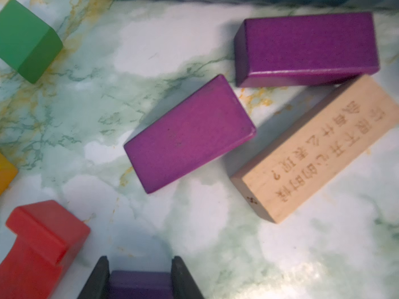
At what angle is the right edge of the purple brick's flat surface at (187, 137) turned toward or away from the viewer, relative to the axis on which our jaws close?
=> toward the viewer by 20 degrees
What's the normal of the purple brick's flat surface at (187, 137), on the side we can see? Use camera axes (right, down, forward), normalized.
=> x=-0.03, y=0.08, z=-1.00
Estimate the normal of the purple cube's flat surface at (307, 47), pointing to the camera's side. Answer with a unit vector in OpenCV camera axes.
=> x=0.22, y=-0.13, z=-0.97
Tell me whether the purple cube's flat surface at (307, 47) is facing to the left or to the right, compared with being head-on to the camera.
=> to the right
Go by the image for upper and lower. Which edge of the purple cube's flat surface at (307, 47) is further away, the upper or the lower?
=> the upper edge
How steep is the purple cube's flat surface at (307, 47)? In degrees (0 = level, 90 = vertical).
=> 1 degree
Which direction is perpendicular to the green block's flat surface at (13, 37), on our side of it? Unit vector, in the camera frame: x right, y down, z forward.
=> x=0.22, y=-0.10, z=-0.97
